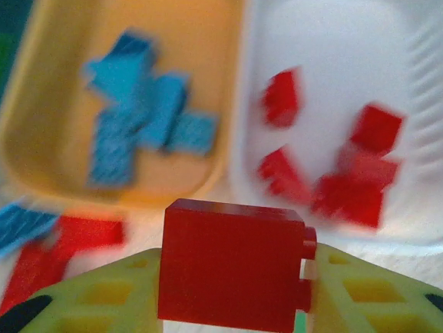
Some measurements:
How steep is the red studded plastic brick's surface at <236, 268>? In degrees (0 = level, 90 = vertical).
14°
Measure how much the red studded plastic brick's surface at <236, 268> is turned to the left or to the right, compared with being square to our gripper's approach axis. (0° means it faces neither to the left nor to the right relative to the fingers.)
0°
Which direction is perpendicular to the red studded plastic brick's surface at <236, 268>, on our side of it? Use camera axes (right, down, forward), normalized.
x=-0.03, y=0.03, z=-1.00
